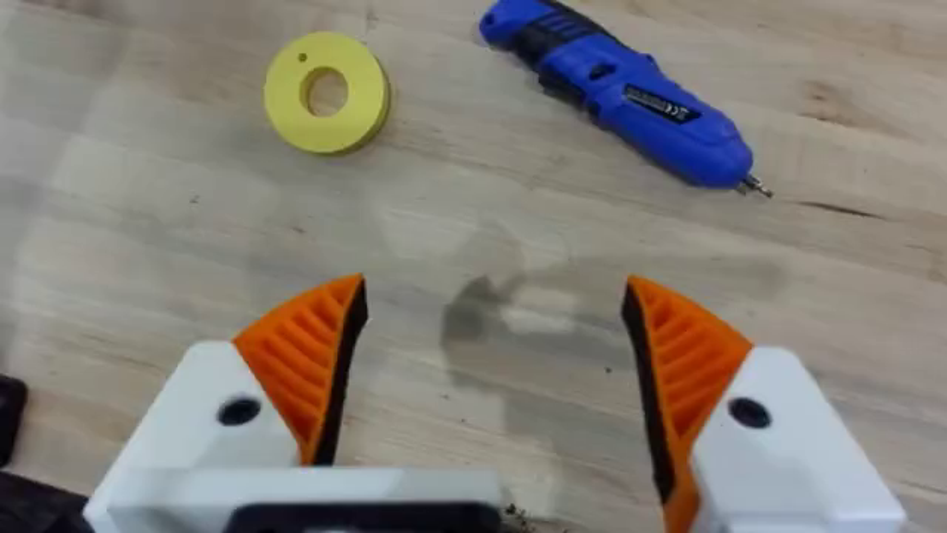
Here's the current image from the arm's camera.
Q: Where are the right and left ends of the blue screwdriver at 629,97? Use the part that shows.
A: 771,196 and 491,2
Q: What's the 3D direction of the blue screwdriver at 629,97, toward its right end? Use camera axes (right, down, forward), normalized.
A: [0.80, 0.60, -0.10]
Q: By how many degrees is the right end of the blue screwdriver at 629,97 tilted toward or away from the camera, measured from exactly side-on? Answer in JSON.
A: {"direction": "toward", "degrees": 3}
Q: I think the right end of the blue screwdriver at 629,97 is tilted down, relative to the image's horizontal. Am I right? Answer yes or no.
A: Yes
